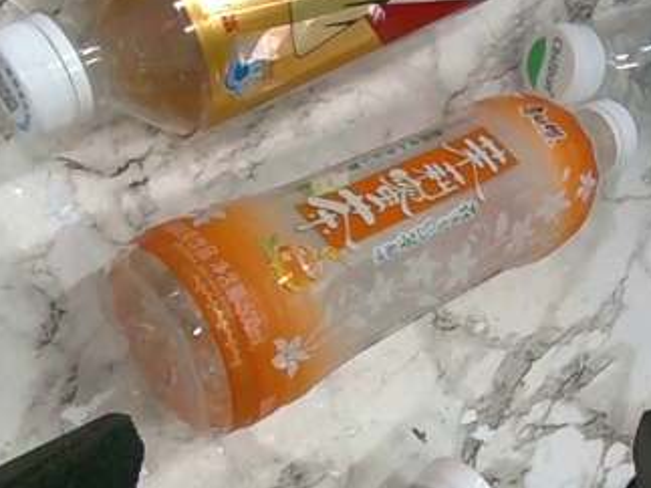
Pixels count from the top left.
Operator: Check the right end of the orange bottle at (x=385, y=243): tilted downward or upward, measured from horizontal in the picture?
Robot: Upward
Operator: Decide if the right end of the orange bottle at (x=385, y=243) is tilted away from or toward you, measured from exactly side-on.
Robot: Away from me
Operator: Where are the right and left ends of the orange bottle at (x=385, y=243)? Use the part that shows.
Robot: (x=631, y=116) and (x=139, y=371)
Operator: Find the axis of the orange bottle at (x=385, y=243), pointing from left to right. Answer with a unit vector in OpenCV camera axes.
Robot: (0.77, -0.38, 0.51)
